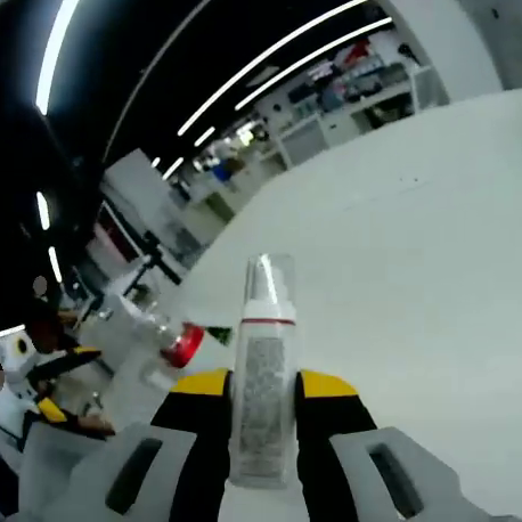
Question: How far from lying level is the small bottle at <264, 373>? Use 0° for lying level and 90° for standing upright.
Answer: 21°

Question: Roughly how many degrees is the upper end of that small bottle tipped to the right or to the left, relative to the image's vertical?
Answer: Right by 3°

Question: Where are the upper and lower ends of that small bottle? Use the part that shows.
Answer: <270, 255> and <258, 487>

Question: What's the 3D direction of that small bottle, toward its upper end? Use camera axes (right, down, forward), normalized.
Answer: x=0.06, y=-0.85, z=0.53

